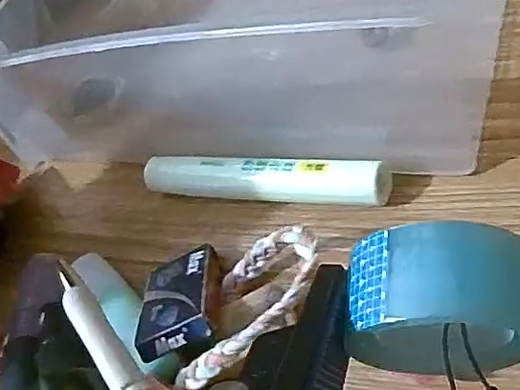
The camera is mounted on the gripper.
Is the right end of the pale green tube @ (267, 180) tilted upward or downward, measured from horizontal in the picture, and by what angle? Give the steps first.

Ends: right (392, 185); left (143, 174)
Result: down by 3°

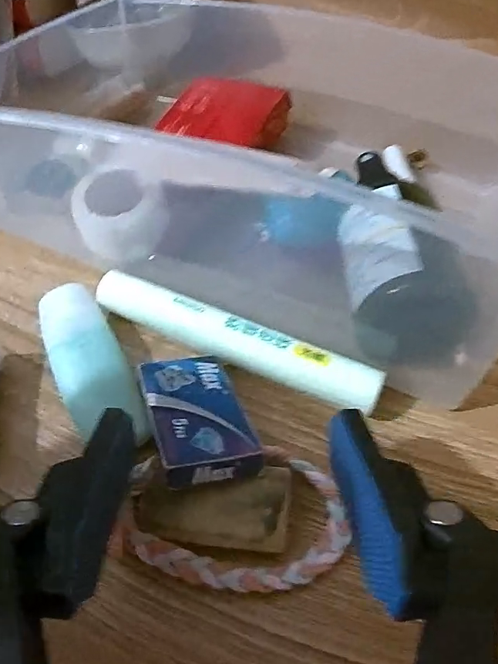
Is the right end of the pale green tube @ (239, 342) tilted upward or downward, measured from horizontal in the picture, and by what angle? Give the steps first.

Ends: right (379, 399); left (99, 282)
Result: down by 23°

